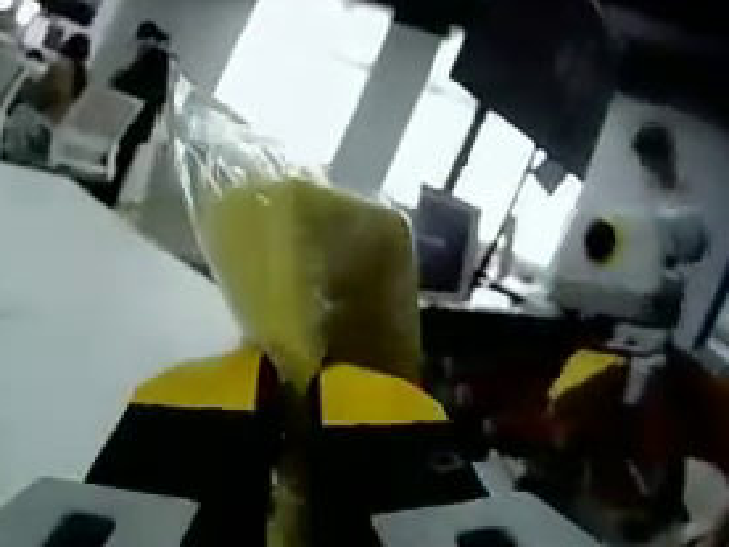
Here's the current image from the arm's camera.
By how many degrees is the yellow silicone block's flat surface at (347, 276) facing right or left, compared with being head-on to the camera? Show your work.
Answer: Normal (right, down, forward): x=0.80, y=0.00, z=-0.60
Result: right by 51°
